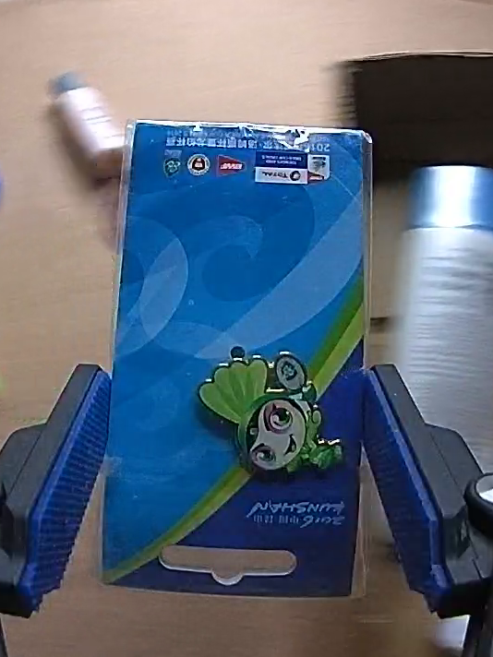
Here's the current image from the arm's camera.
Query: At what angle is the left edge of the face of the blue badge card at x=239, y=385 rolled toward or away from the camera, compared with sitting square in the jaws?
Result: 2° away
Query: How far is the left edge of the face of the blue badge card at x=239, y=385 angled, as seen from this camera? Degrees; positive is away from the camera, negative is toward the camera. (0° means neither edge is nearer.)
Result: 1
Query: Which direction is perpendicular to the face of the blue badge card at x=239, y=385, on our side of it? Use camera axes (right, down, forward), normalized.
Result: [-0.01, -0.08, -1.00]
